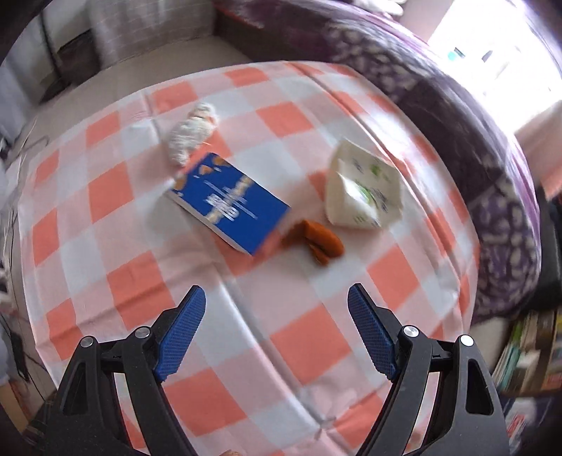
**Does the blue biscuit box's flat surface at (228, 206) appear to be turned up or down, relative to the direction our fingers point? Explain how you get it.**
Normal (right, down, forward): (0.21, -0.35, -0.91)
Fingers: (-0.03, -0.25, 0.97)
Result: up

